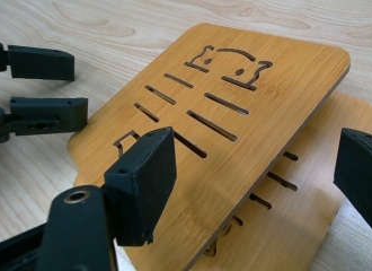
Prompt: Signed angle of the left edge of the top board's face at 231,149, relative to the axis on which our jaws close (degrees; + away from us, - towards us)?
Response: 18

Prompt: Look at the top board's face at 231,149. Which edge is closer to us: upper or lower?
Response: Lower

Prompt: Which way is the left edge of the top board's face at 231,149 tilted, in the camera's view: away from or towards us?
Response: Away

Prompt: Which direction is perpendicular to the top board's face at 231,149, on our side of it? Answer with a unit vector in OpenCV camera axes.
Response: x=-0.45, y=-0.54, z=-0.71

